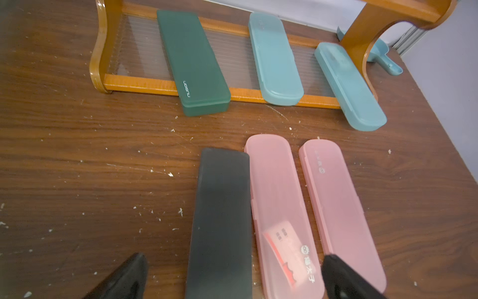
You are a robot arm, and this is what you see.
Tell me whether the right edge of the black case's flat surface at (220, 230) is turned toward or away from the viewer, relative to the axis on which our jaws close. Away.
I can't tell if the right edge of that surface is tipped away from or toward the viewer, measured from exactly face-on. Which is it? Away.
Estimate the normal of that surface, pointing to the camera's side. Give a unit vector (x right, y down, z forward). [0.24, -0.46, -0.85]
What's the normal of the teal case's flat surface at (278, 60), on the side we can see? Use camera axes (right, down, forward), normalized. [0.22, -0.45, -0.87]
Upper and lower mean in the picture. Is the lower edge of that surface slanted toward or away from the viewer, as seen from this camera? Toward.
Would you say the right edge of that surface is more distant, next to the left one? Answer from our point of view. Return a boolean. True
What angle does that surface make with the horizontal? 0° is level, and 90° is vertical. 1 degree.
